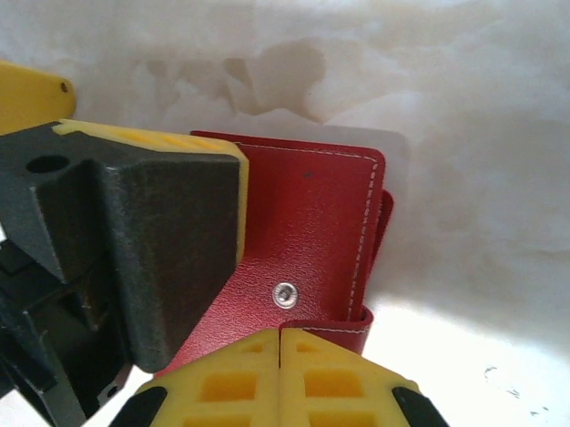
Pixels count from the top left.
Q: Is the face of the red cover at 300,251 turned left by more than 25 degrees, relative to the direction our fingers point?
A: No
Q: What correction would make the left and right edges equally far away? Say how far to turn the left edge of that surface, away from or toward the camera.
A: Turn it 12 degrees toward the camera
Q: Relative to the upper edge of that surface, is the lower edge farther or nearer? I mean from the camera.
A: Farther
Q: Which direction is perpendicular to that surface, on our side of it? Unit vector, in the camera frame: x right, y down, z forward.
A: [-0.24, 0.10, -0.97]
